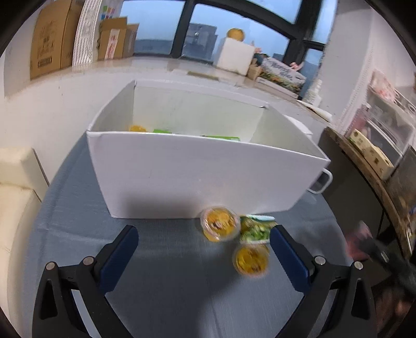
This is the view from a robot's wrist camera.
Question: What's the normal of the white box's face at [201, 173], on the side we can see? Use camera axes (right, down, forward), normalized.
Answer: (0.20, 0.69, -0.70)

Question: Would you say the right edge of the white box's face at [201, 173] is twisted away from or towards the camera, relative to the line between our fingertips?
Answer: away

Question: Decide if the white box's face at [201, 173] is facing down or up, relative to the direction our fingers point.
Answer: down

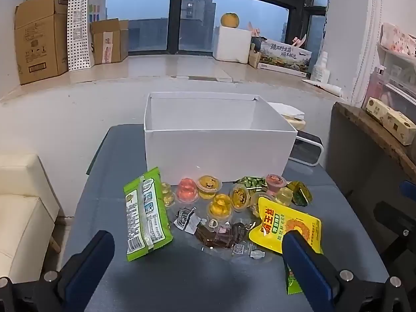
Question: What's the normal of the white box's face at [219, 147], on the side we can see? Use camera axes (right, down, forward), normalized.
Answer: (0.20, 0.59, -0.78)

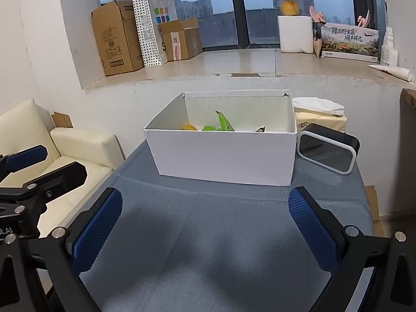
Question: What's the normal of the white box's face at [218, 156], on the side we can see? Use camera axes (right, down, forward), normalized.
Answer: (-0.28, 0.62, -0.73)

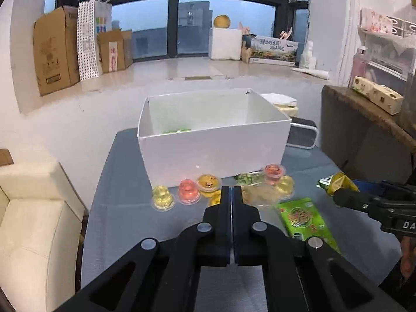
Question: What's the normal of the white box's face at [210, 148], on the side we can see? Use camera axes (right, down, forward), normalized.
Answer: (0.23, 0.61, -0.76)

